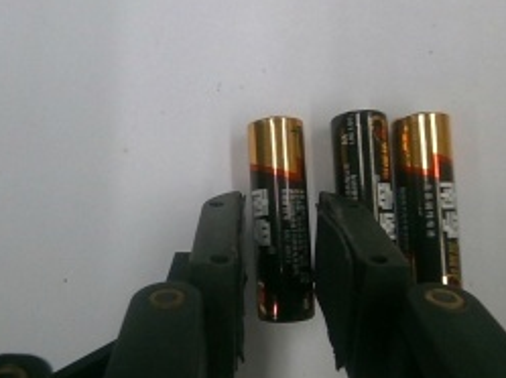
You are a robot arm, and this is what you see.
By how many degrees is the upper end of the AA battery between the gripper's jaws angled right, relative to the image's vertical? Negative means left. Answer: -5
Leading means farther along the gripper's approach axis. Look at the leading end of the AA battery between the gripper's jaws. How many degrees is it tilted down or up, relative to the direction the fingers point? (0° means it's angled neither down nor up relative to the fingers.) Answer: 70 deg up
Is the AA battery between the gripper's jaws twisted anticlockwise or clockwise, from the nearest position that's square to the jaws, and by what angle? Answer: 5 deg anticlockwise
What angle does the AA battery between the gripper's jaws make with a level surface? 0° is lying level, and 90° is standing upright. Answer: 0 deg
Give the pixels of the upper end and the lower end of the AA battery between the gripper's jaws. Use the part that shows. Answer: [271, 116] and [289, 320]
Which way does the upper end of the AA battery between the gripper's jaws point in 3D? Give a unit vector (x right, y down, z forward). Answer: (-0.09, -0.99, 0.10)
